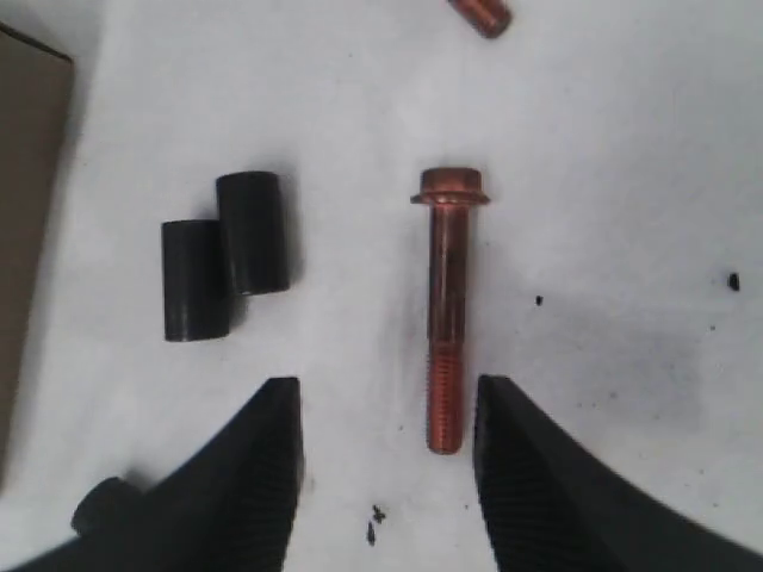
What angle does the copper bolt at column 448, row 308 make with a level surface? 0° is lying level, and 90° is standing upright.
5°

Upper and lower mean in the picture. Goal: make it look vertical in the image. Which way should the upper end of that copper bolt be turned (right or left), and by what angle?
turn it 1° left

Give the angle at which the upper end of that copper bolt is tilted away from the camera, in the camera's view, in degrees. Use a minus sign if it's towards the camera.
-3

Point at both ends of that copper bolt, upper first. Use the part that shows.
column 451, row 168 and column 445, row 453

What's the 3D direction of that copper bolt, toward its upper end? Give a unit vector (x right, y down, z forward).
[0.03, -1.00, -0.01]

